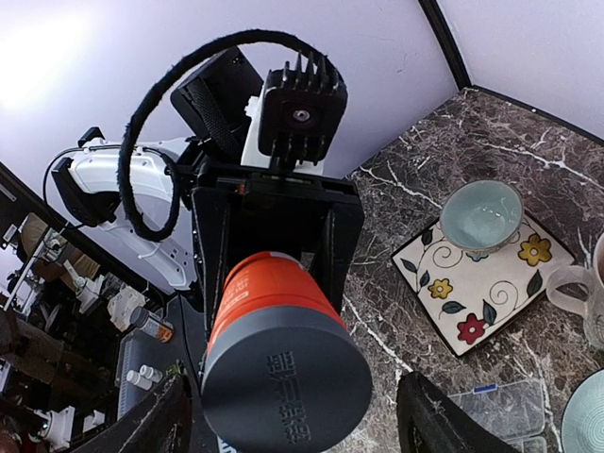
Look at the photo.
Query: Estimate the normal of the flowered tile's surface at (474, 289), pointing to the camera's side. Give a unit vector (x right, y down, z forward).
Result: (-0.53, -0.63, -0.57)
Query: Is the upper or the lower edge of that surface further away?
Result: upper
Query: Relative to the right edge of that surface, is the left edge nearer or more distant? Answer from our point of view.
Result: more distant
